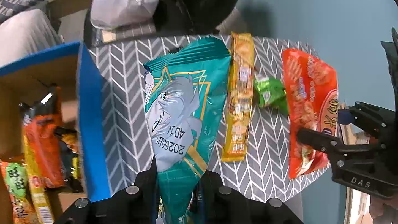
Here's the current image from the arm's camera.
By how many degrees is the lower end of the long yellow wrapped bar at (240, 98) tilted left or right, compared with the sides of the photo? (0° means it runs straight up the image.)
5° left.
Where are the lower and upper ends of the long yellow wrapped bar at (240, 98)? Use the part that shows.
(231, 163) and (242, 32)
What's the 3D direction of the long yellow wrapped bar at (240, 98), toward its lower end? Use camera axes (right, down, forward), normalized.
(-0.10, 0.99, 0.03)
